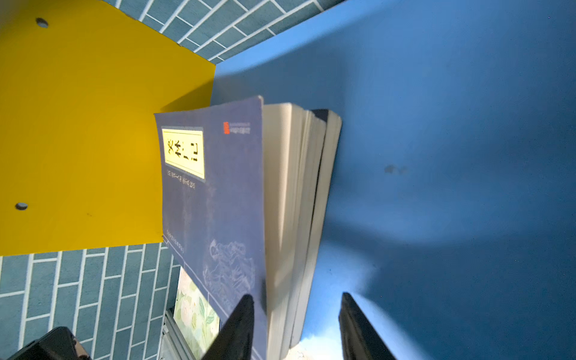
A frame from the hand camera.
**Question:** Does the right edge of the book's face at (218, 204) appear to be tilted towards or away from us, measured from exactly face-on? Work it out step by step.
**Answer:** Normal (right, down, forward): (-0.73, 0.07, -0.68)
Result: towards us

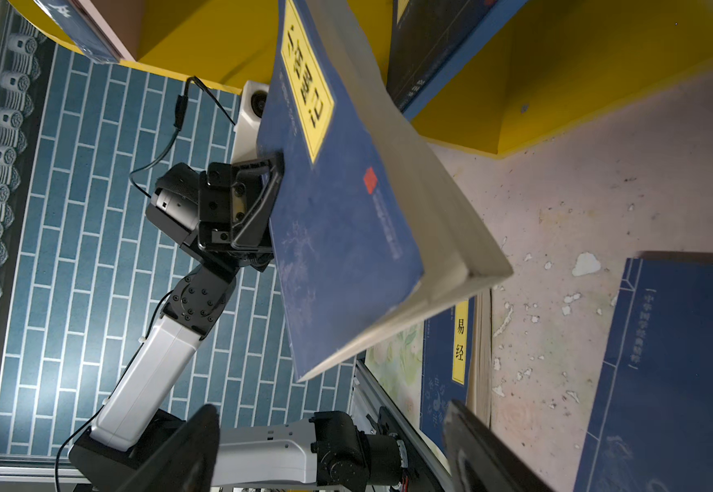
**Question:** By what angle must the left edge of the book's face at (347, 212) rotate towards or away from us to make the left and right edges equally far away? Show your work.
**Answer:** Normal (right, down, forward): (-0.86, 0.00, -0.51)
Result: turn it 61 deg towards us

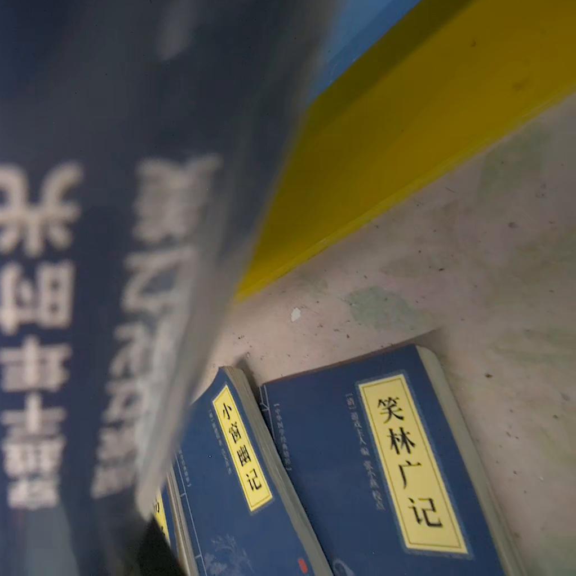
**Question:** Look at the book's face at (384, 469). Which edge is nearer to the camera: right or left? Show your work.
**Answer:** Normal (right, down, forward): (-0.66, -0.27, -0.71)
Result: the right edge

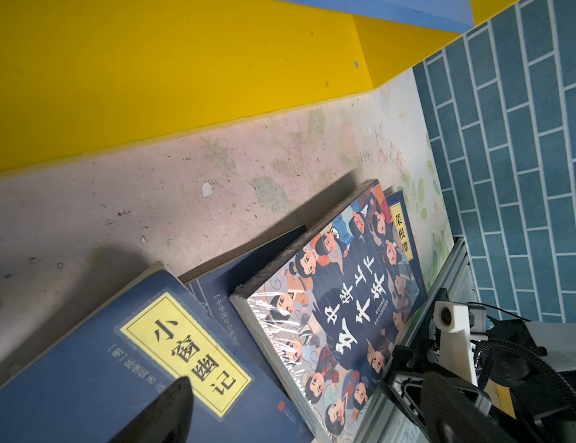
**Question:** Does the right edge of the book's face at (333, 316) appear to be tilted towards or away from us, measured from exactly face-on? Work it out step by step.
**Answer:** Normal (right, down, forward): (0.63, -0.14, -0.76)
Result: away from us

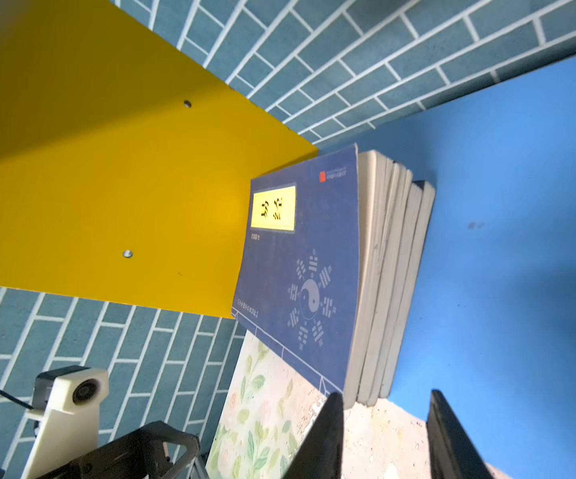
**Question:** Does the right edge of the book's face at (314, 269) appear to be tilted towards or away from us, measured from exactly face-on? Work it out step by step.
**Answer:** Normal (right, down, forward): (-0.90, -0.11, -0.43)
Result: towards us

